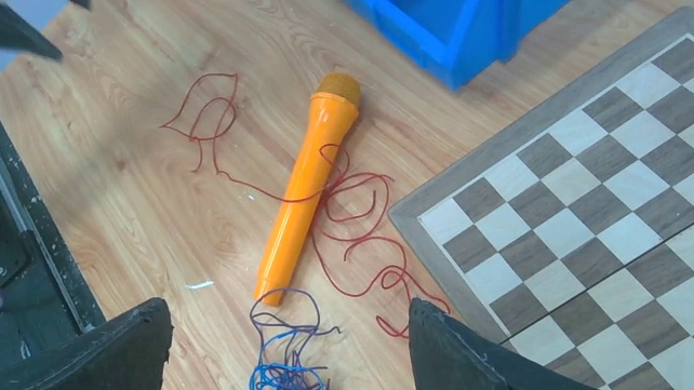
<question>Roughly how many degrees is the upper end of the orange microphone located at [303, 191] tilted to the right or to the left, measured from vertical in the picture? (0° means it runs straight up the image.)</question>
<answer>19° right.</answer>
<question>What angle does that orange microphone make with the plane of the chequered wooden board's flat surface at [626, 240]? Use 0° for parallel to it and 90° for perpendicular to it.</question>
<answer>5°.</answer>
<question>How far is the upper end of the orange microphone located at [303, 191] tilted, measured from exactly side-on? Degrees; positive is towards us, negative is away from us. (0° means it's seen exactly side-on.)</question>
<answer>-13</answer>
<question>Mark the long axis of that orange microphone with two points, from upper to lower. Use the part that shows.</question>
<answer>[344, 73] and [265, 301]</answer>
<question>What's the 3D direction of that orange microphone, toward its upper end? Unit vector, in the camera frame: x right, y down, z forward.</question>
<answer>(0.31, -0.92, 0.24)</answer>
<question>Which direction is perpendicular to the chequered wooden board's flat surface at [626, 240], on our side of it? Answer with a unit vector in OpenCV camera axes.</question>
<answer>(-0.27, -0.41, -0.87)</answer>
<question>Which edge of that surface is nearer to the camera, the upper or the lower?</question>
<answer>Lower.</answer>
